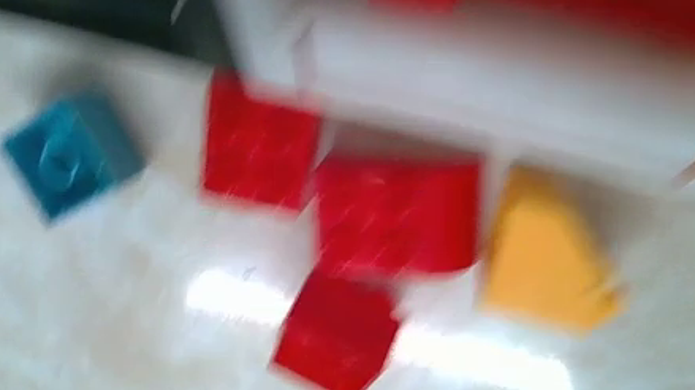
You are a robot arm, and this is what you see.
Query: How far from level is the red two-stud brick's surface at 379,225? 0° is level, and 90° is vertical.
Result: 5°
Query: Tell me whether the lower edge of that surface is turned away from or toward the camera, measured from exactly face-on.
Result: away from the camera
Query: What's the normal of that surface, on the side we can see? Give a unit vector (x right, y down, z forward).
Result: (-0.15, 0.24, -0.96)
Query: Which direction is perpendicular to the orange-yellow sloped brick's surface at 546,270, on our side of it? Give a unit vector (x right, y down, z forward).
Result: (-0.21, 0.30, -0.93)
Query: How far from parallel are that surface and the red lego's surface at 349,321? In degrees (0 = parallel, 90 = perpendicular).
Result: 59°
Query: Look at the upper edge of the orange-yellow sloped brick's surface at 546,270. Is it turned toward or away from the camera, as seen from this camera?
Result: toward the camera
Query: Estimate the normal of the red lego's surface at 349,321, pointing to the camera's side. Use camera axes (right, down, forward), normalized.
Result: (0.22, -0.57, -0.79)
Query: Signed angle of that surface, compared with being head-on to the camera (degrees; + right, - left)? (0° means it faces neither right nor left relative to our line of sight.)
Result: 14
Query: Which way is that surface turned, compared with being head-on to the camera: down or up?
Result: up
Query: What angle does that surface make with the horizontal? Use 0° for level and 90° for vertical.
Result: 58°
